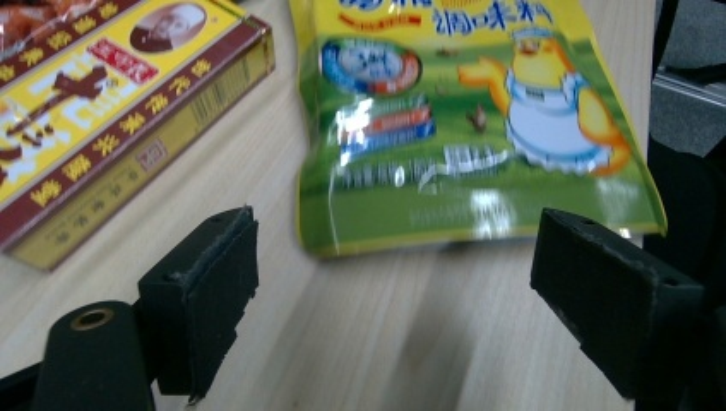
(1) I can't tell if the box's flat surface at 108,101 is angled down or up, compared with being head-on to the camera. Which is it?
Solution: Up.
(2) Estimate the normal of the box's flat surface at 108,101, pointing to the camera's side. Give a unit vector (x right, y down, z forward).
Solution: x=0.12, y=-0.42, z=-0.90
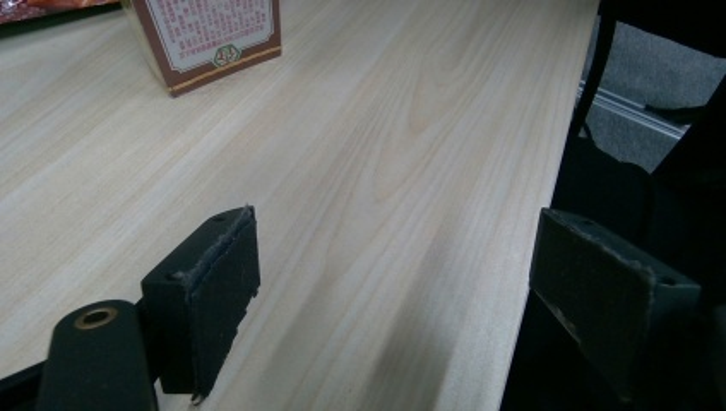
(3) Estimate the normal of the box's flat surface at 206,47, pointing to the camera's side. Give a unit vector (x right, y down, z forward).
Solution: x=0.62, y=0.70, z=-0.35
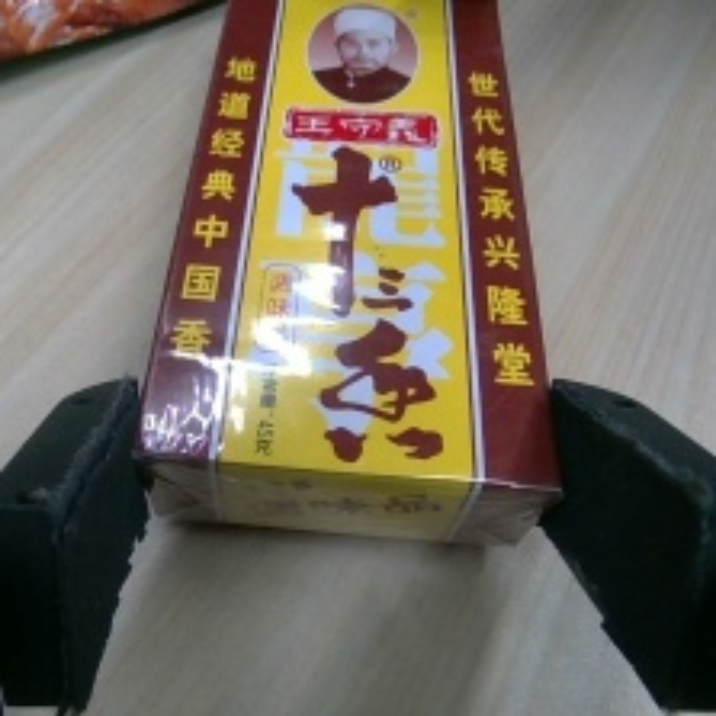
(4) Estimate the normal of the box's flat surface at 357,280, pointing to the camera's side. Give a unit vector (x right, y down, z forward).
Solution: x=0.10, y=-0.53, z=-0.84
